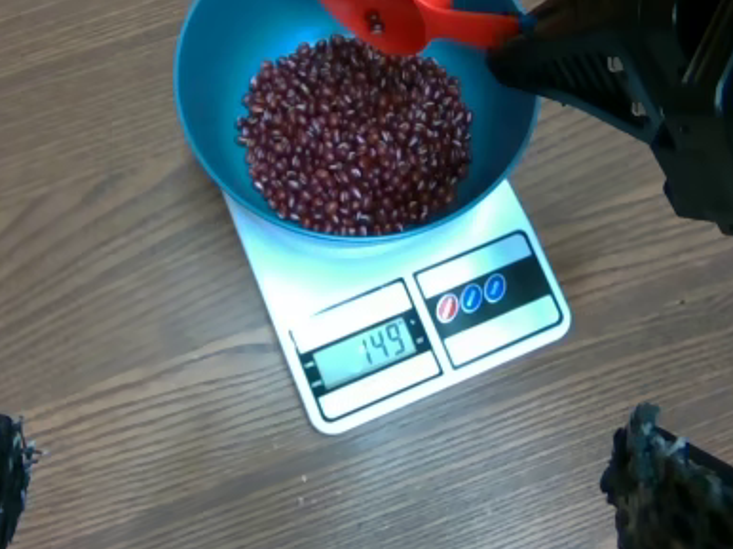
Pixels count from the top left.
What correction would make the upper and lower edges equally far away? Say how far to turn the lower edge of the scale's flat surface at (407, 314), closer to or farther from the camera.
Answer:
Turn it farther from the camera by 3 degrees.
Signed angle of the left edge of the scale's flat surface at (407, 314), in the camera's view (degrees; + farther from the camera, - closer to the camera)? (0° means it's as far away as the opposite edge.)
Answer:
-9
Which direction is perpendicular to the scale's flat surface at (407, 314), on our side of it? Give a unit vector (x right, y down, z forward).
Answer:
x=0.10, y=-0.12, z=-0.99
